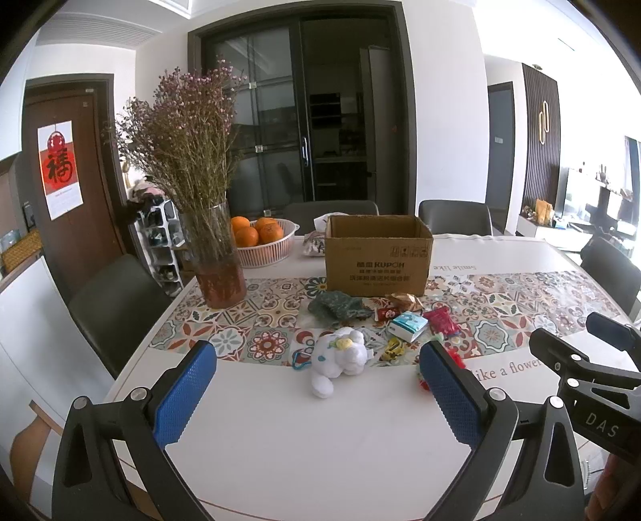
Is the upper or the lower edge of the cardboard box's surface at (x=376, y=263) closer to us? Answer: upper
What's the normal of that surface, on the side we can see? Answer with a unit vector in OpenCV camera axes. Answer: x=-0.12, y=0.51, z=-0.85
